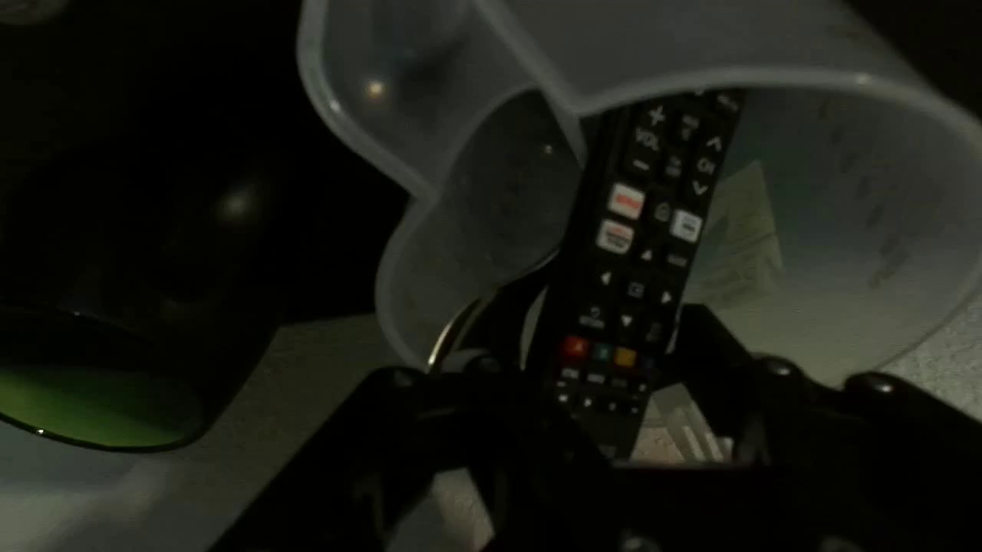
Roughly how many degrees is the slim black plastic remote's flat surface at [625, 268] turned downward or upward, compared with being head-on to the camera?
9° down
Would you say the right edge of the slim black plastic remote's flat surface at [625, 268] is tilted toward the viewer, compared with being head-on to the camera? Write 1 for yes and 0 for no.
0
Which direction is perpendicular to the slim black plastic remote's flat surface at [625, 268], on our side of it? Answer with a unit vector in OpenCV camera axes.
x=0.32, y=0.15, z=-0.94
